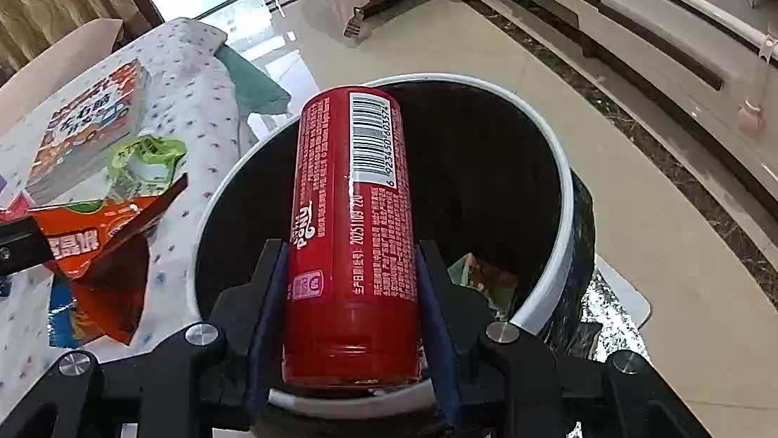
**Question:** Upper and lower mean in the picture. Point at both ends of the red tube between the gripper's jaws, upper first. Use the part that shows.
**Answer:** <354, 87> and <354, 388>

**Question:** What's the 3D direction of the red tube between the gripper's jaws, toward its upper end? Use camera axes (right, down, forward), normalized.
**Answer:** [-0.04, -0.89, 0.46]

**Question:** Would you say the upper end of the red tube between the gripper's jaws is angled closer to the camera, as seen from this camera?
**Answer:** Nope

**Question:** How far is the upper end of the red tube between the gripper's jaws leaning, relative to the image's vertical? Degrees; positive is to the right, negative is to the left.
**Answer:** 0

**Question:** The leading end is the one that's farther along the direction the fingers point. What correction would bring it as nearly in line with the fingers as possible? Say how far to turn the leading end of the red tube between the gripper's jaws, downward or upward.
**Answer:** Turn it 37° downward

